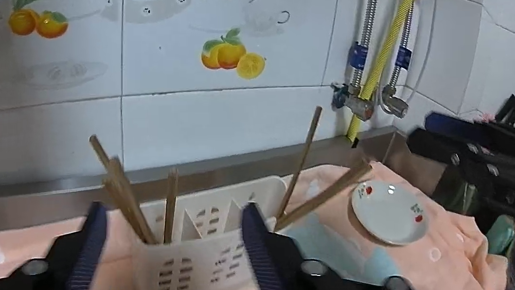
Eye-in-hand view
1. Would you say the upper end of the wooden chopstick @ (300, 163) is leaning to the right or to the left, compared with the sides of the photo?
right
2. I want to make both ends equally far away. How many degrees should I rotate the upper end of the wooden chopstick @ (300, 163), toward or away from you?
turn it 14° away from me
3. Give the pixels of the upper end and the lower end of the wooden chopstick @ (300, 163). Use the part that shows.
(320, 106) and (277, 219)
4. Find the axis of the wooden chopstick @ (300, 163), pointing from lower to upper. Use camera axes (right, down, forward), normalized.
x=0.31, y=-0.92, z=-0.23
